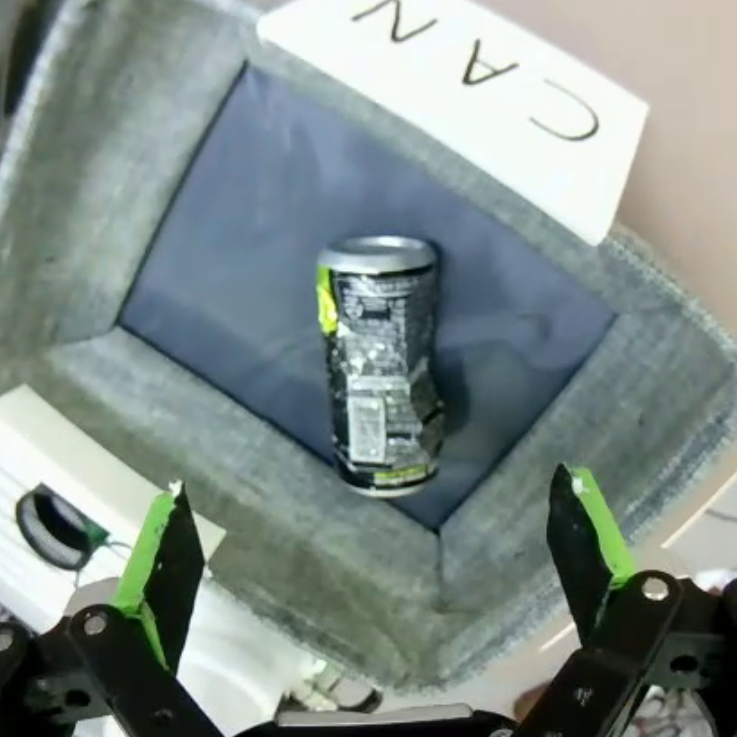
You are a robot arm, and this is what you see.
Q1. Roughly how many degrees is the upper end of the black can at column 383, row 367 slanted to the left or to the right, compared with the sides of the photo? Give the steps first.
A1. Ends: upper column 381, row 236; lower column 384, row 497
Result: to the left by 1 degree

